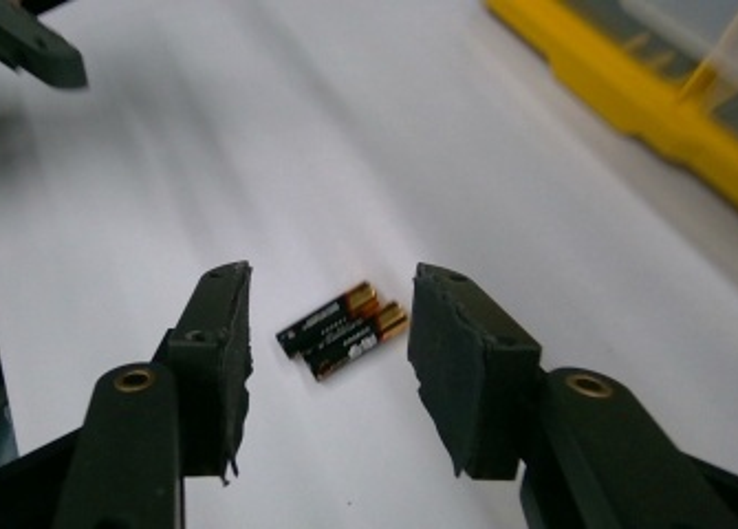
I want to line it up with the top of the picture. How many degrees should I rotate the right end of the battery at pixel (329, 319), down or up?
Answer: turn it 31° down
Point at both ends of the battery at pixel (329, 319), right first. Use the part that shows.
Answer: (375, 291) and (282, 347)
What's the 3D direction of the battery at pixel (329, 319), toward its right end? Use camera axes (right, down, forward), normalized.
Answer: x=0.83, y=-0.51, z=0.22
